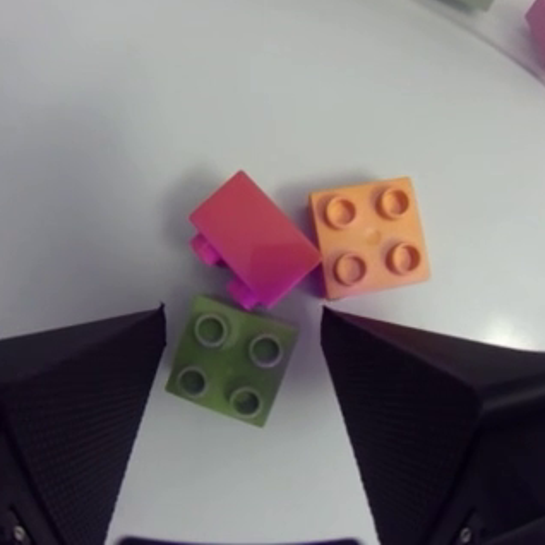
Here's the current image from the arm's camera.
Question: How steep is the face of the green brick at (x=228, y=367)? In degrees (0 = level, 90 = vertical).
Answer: 1°

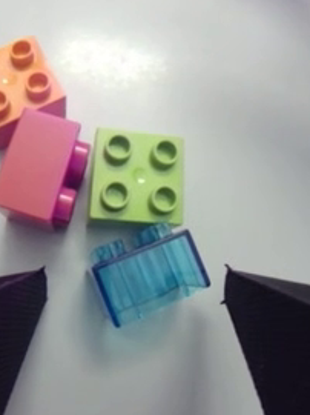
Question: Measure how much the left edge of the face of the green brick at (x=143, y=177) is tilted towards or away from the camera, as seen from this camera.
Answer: towards the camera by 11°

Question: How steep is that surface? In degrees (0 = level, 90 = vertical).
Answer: 3°

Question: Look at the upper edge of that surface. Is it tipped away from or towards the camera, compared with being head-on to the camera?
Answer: away from the camera

